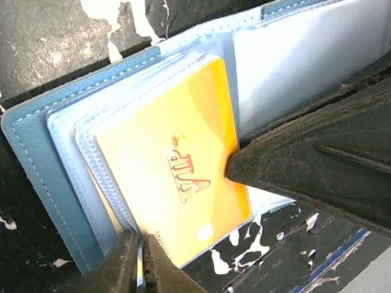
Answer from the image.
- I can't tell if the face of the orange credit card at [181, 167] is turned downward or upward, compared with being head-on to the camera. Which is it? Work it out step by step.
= Normal (right, down, forward): (0.57, 0.32, -0.75)
Result: Down.
